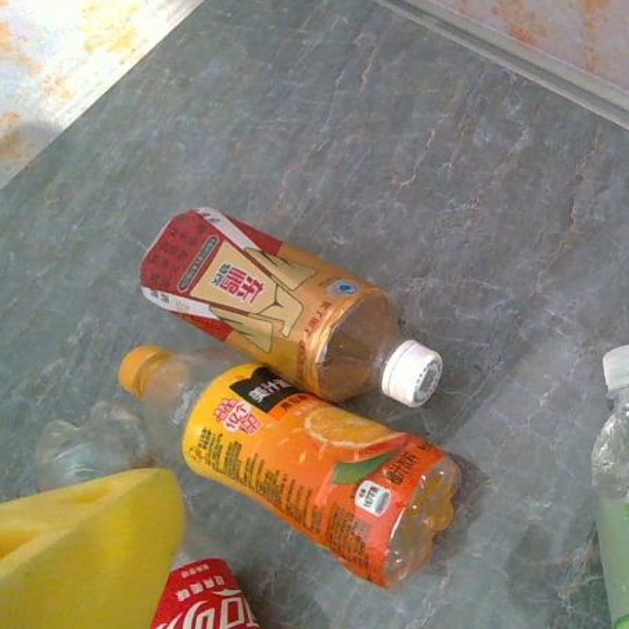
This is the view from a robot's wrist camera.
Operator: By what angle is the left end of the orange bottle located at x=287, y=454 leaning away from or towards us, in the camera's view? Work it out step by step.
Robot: Ends: left x=122, y=360; right x=442, y=540
Axis, right to left (right, down, forward): [-0.73, -0.29, 0.62]
Result: away by 38°
